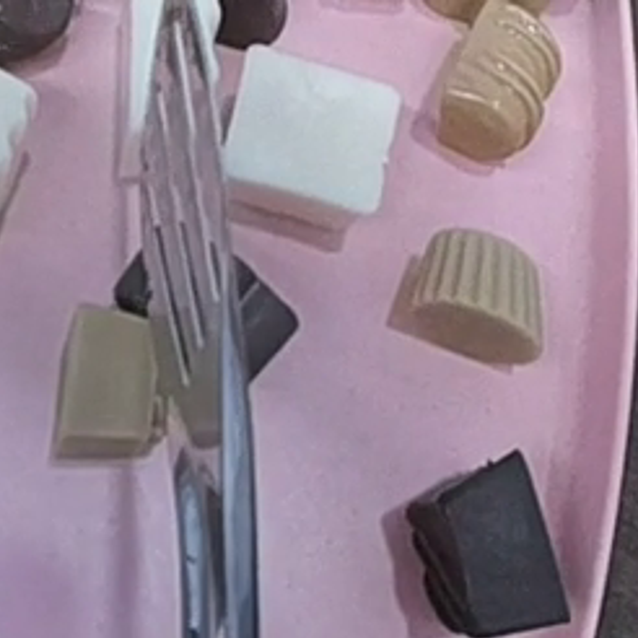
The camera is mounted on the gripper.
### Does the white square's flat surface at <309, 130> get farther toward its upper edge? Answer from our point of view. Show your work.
Normal (right, down, forward): [0.25, -0.28, -0.93]
Result: yes

